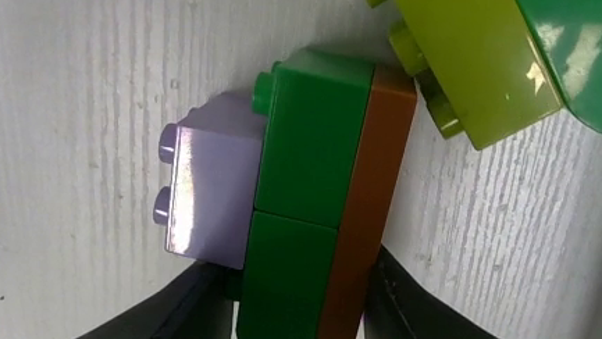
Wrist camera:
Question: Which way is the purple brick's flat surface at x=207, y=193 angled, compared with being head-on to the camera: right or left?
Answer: left

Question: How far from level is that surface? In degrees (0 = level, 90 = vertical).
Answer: 4°

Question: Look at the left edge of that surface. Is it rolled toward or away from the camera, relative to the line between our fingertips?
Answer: away

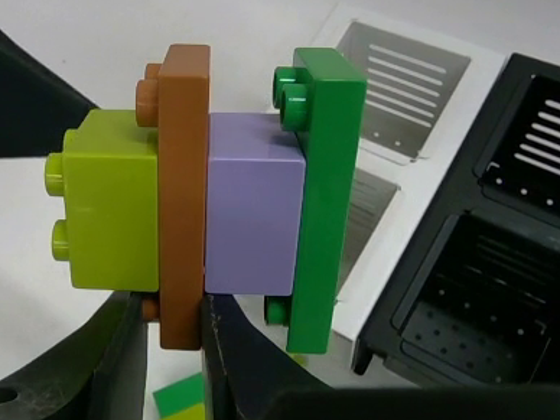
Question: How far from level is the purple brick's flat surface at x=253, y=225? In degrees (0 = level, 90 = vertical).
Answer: 48°

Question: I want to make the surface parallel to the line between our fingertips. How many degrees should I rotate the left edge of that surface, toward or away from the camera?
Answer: turn it 3° toward the camera

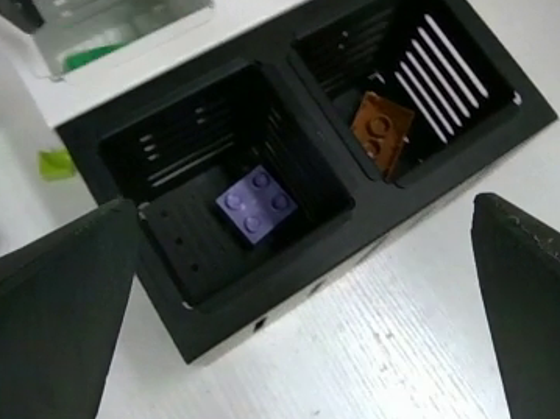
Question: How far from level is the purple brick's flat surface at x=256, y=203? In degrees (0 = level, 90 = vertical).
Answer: 4°

